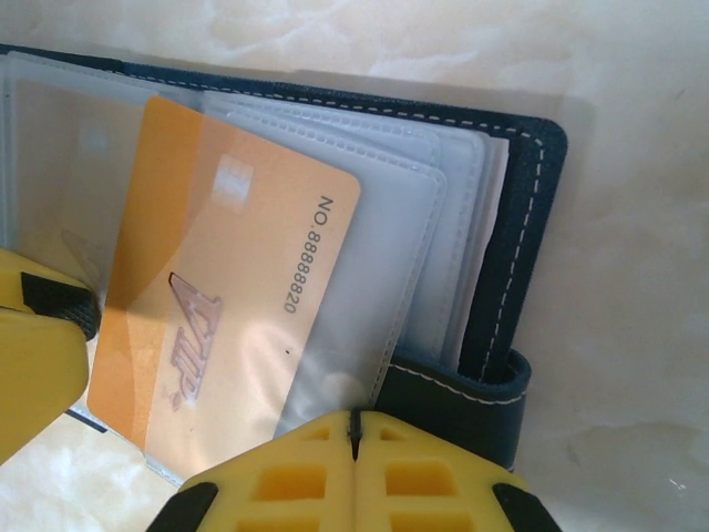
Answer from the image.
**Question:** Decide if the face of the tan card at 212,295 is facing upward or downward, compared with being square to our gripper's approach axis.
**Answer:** upward

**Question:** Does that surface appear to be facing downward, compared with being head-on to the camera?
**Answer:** yes

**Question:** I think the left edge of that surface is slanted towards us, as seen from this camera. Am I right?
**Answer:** no

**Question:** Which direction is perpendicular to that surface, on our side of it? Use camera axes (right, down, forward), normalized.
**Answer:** (-0.37, 0.14, -0.92)

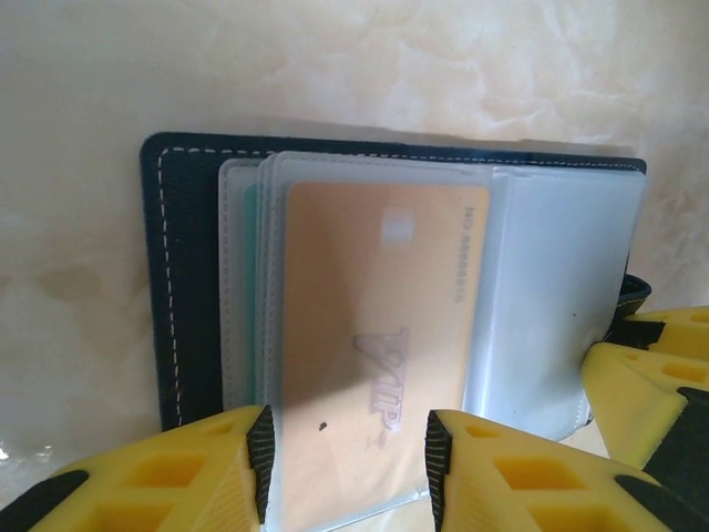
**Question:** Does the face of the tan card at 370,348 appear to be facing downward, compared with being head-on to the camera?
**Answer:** yes

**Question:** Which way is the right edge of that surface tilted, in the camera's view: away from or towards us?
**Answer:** away from us

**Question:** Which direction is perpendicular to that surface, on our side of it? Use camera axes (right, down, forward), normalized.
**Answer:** (0.47, 0.22, -0.86)

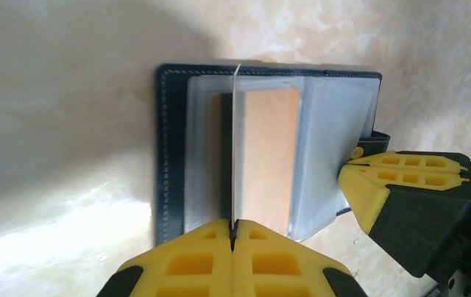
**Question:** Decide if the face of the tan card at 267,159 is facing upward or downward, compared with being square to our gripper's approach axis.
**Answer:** upward

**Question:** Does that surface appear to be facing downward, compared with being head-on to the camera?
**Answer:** yes

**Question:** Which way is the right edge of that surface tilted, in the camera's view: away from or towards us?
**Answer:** away from us

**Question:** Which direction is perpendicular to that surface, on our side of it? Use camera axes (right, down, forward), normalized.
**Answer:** (0.59, 0.25, -0.76)

